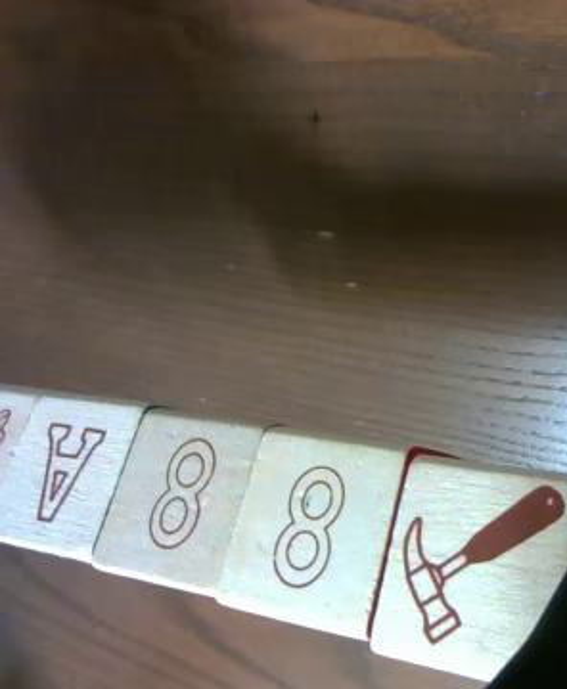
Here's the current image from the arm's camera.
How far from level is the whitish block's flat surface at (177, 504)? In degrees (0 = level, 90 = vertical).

34 degrees

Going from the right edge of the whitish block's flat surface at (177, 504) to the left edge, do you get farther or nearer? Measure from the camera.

farther

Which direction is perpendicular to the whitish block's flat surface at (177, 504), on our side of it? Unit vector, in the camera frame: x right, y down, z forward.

[-0.66, -0.33, -0.67]

